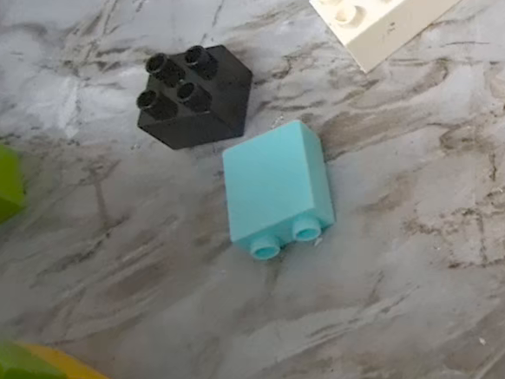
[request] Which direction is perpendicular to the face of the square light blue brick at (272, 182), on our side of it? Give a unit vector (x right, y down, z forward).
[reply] (-0.57, -0.41, -0.71)
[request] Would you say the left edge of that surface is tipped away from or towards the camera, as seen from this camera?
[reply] away
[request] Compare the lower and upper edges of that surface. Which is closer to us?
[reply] lower
